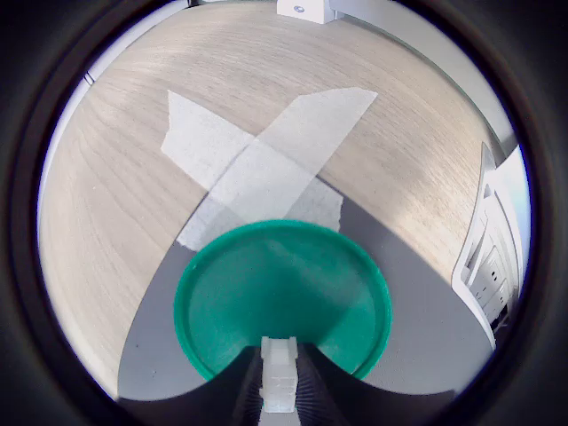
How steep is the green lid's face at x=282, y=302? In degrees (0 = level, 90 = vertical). 2°
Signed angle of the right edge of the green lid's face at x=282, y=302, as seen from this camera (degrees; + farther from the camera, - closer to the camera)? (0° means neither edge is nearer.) -1
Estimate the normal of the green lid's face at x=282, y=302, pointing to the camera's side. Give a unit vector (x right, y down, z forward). x=-0.02, y=-0.15, z=-0.99
